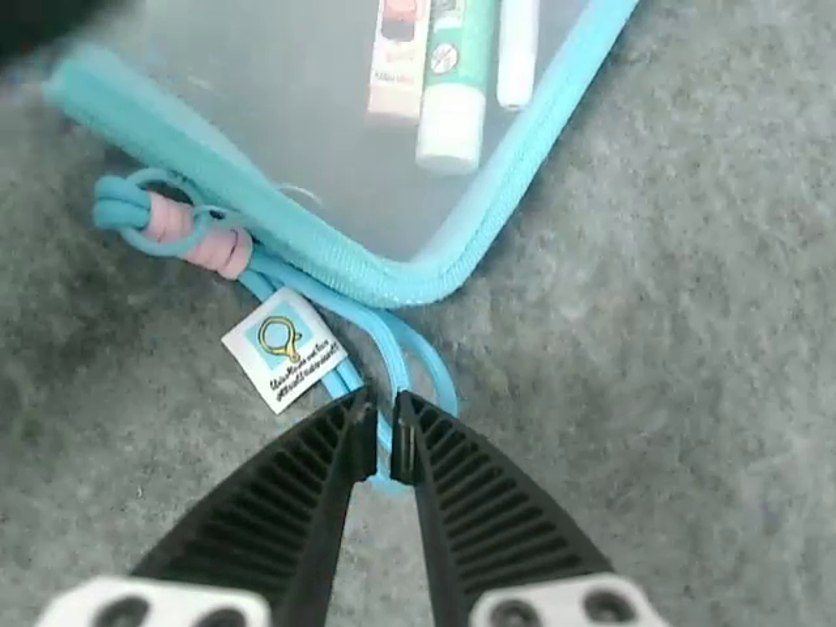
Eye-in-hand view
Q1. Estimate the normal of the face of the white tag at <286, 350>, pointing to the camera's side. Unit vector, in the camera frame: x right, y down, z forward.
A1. [0.11, -0.04, -0.99]

